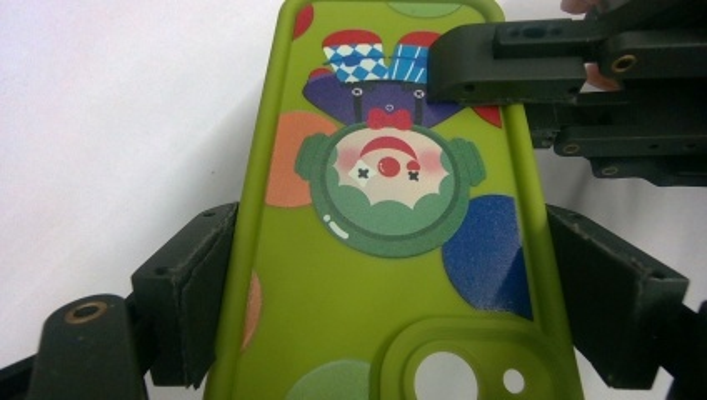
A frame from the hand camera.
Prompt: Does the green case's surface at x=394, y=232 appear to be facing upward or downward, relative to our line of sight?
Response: Up

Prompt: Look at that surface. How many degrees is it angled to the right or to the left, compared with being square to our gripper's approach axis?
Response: Left by 1°

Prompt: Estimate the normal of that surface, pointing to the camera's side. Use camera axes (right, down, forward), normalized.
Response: [-0.01, -0.44, -0.90]

